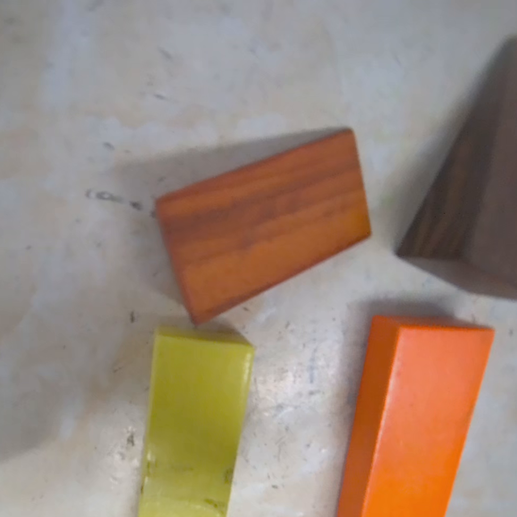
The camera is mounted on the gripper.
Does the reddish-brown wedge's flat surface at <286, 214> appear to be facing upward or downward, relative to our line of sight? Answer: Upward.
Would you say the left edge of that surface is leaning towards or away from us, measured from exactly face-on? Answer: Towards us.
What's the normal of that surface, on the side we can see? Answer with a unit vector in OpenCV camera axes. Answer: [0.53, -0.09, -0.84]
